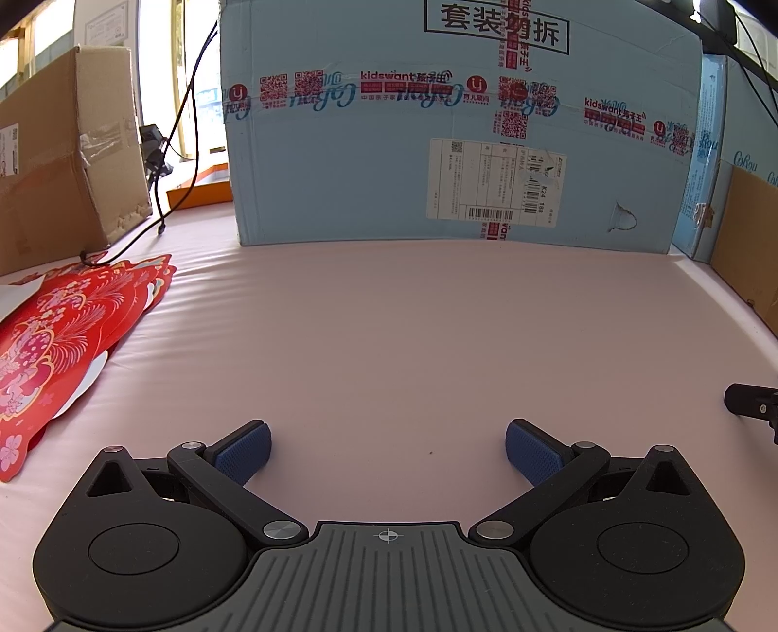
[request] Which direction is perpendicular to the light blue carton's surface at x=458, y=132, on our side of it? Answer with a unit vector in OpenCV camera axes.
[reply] x=0.03, y=0.54, z=-0.84
